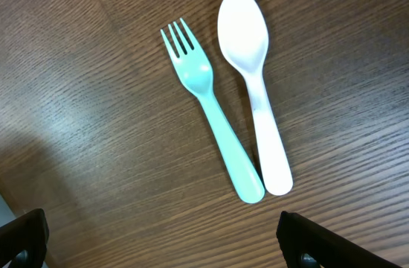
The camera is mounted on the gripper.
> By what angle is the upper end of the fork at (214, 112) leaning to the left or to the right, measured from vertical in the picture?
25 deg to the left
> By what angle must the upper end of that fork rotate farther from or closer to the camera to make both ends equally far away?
Turn it 13 deg farther from the camera
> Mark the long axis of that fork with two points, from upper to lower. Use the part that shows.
(172, 22) and (255, 202)
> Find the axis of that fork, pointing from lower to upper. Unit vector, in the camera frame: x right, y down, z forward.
(-0.41, -0.87, -0.26)
